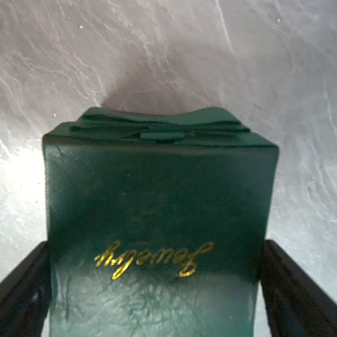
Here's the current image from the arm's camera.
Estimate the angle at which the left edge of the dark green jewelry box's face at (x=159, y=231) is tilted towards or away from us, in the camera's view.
3° towards
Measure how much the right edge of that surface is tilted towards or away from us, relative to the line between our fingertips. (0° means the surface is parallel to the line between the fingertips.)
3° away
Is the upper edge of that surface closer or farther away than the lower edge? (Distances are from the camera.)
Closer
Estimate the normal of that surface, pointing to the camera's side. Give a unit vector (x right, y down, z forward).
x=0.08, y=0.34, z=-0.94
